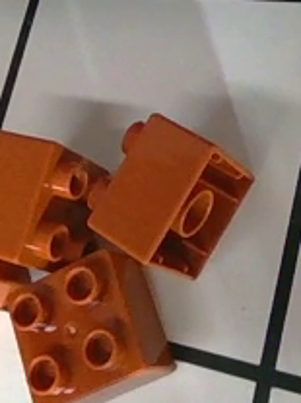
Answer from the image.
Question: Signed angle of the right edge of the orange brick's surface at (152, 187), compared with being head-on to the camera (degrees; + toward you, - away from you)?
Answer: 25

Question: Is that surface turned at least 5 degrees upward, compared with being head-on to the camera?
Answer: yes

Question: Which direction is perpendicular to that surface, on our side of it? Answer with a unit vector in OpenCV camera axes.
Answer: x=-0.42, y=-0.22, z=-0.88

